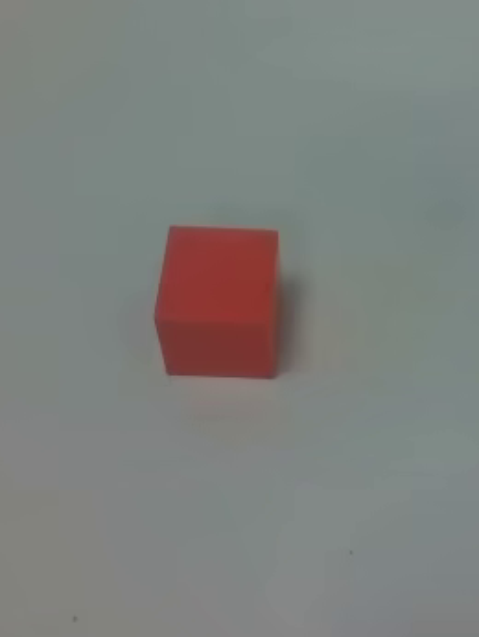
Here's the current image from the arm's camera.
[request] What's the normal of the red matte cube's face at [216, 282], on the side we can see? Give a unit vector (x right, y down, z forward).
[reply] (-0.07, -0.49, -0.87)
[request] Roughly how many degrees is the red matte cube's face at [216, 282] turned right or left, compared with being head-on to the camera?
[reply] left by 6°
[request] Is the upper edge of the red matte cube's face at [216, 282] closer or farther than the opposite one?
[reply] farther
